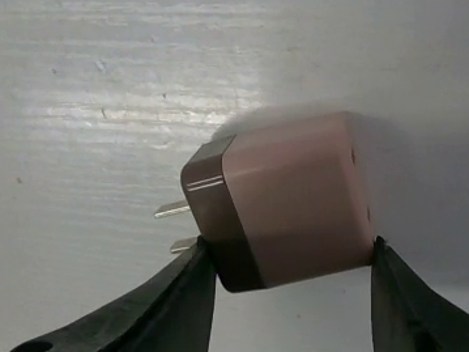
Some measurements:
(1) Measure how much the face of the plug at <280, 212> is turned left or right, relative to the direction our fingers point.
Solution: 3 degrees left
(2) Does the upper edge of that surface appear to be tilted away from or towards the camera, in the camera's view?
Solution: Towards the camera
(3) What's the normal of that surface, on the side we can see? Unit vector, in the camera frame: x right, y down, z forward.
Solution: [-0.20, 0.31, -0.93]
